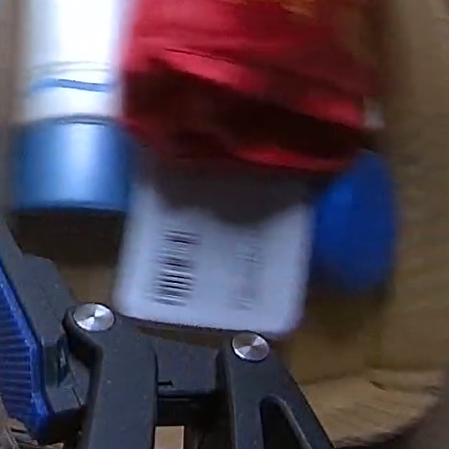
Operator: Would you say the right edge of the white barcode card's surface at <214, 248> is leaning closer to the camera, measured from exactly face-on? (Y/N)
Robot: N
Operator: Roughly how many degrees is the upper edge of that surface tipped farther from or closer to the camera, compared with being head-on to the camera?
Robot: Farther from the camera by 4 deg
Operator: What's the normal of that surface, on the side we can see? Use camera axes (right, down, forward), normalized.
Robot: x=0.25, y=-0.11, z=-0.96
